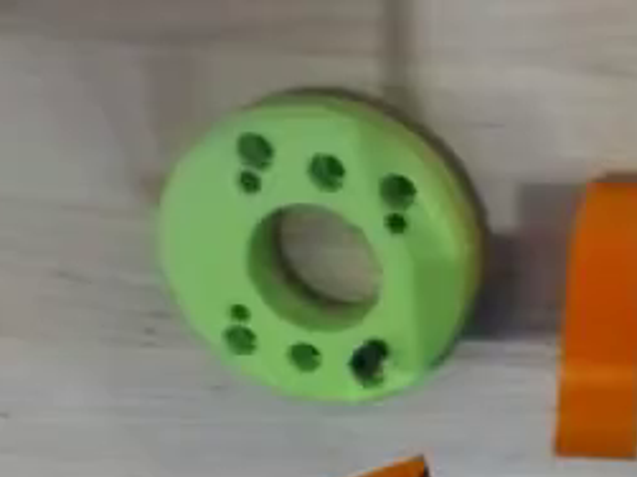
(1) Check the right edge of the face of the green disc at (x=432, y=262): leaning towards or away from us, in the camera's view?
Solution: towards
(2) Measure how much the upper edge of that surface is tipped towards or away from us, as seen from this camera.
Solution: 21 degrees towards
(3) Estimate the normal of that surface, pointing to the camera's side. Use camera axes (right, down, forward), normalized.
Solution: x=-0.32, y=0.33, z=-0.89
